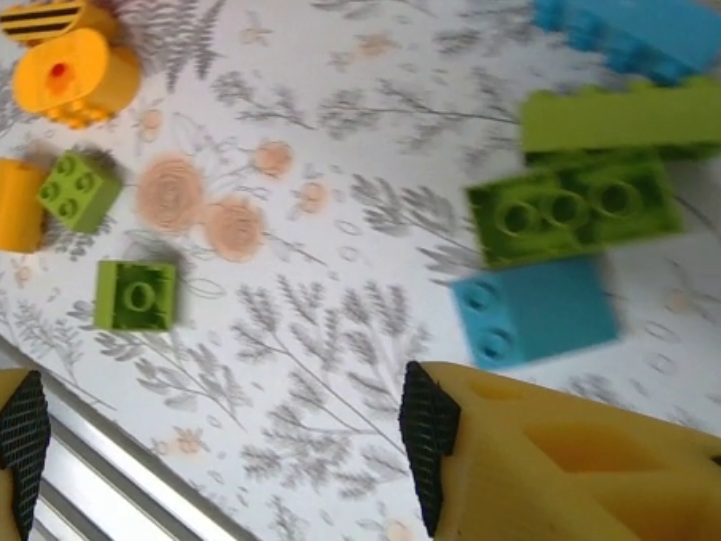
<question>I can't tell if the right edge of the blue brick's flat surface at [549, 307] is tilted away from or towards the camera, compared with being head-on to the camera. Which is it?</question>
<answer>away from the camera</answer>
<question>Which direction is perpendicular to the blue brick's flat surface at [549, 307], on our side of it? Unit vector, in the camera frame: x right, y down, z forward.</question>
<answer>(0.49, -0.16, -0.86)</answer>
